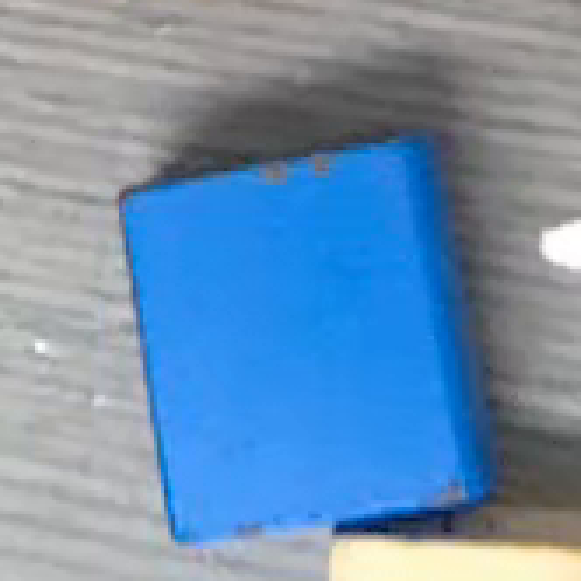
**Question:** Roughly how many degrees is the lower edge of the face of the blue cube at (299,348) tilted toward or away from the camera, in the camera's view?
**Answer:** 9° away

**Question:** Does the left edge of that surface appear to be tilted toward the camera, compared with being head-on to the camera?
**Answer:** no

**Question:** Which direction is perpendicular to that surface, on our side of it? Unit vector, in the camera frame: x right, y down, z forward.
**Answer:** x=-0.18, y=0.14, z=-0.97

